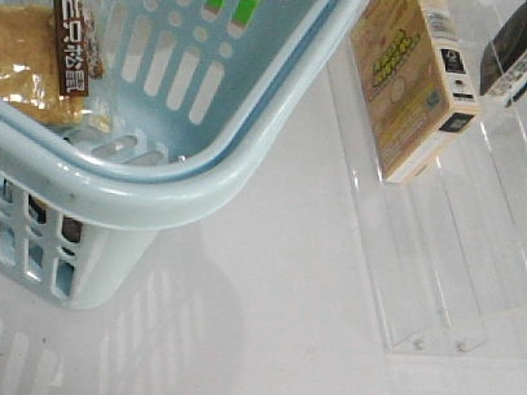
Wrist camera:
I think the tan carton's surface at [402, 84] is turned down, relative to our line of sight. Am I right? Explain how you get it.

Normal (right, down, forward): [-0.92, -0.10, -0.39]
Result: nope

